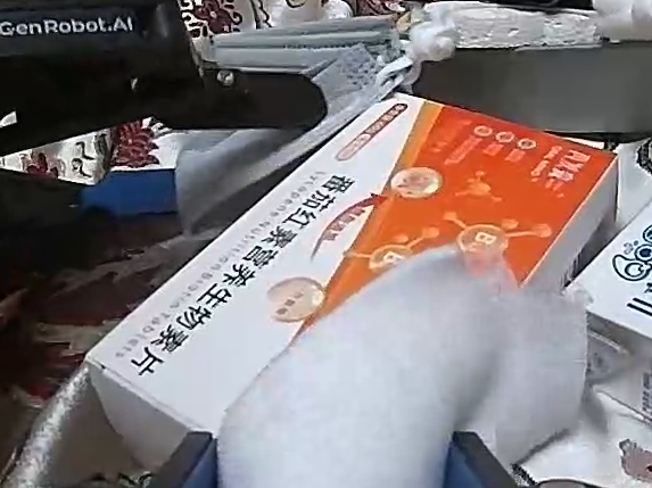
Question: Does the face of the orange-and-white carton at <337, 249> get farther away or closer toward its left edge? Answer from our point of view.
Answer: Farther away.

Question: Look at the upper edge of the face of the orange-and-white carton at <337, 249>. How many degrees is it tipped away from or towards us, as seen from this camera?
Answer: 48 deg away from us.

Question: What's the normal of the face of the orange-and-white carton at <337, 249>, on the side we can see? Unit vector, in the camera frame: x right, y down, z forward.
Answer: x=-0.16, y=-0.74, z=-0.65

